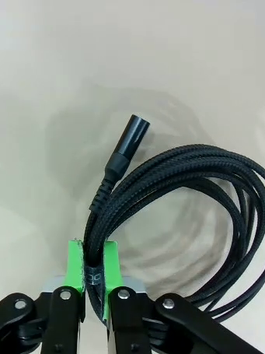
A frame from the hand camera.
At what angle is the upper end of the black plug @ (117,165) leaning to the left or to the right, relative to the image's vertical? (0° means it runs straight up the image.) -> right by 27°
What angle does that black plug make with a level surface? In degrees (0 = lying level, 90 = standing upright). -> 3°
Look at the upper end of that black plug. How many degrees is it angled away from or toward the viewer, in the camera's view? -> toward by 3°
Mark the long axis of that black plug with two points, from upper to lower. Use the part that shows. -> (141,118) and (93,212)
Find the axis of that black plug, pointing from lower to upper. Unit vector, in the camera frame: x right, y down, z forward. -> (0.47, -0.88, -0.07)
